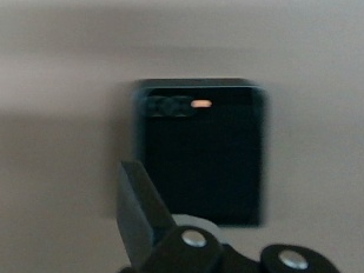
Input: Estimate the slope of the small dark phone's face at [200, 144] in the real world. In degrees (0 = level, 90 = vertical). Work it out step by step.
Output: Normal (right, down, forward): [0.32, 0.35, -0.88]
Up: [0.29, 0.37, -0.88]
Result: 2°
